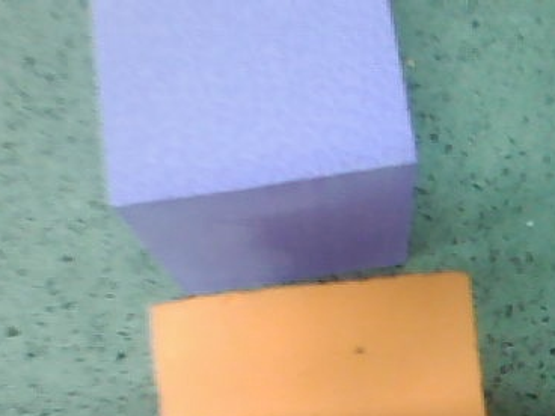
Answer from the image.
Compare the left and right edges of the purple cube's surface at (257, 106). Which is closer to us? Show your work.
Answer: Normal (right, down, forward): x=-0.14, y=-0.37, z=-0.92
Result: right
